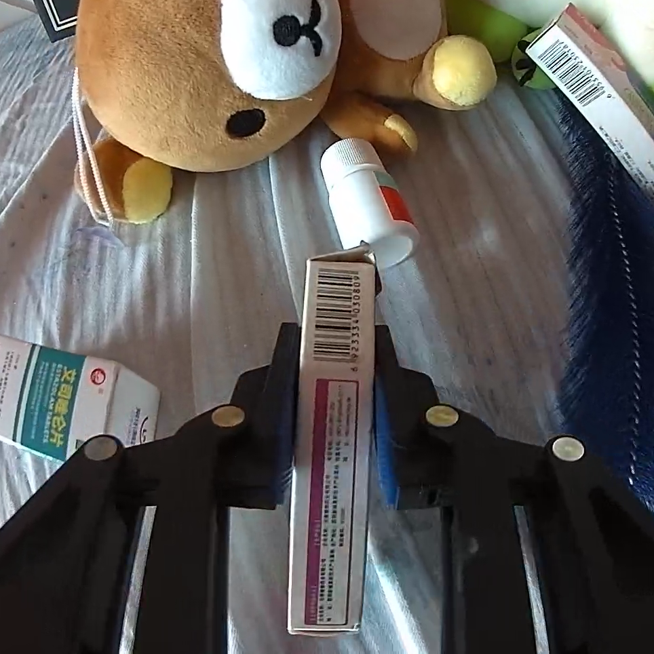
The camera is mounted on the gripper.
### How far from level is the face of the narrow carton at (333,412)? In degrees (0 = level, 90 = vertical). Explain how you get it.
Normal (right, down, forward): (0.06, -0.24, -0.97)
Up: (-0.02, -0.33, -0.94)
Result: 7°.

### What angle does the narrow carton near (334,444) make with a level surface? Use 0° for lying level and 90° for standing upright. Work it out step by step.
Ends: lower (323,636); upper (343,246)
Axis, upper to lower (right, down, forward): (-0.05, 0.97, -0.25)
Up: (-0.02, -0.33, -0.94)
Result: 4°.

